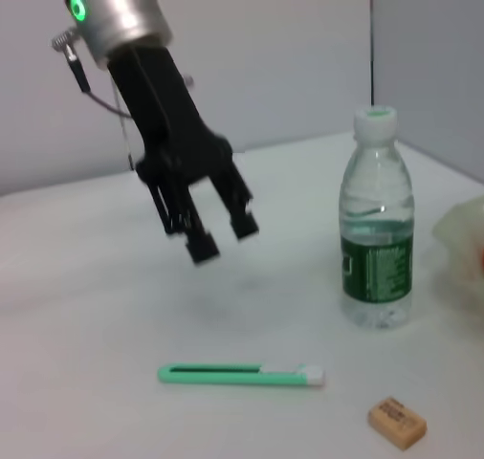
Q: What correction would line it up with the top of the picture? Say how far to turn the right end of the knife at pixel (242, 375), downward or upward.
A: turn it 2 deg upward
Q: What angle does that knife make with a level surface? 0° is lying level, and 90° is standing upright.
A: 3 deg
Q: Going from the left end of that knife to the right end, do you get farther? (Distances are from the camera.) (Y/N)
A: N
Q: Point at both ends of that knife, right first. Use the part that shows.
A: (323, 379) and (157, 372)
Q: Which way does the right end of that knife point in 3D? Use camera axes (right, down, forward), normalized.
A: (0.94, -0.01, -0.33)
